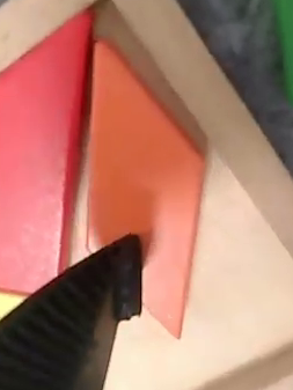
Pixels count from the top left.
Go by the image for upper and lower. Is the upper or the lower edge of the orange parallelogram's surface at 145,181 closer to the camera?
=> Upper.
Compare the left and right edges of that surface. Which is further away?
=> Left.
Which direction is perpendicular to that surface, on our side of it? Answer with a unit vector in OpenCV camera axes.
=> (-0.15, 0.45, -0.88)
